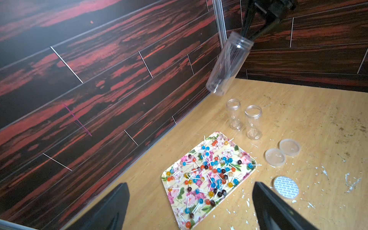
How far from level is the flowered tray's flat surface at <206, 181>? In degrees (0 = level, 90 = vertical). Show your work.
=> Normal (right, down, forward): x=-0.35, y=-0.74, z=-0.57
Up: x=-0.36, y=-0.74, z=-0.57
Result: 0°
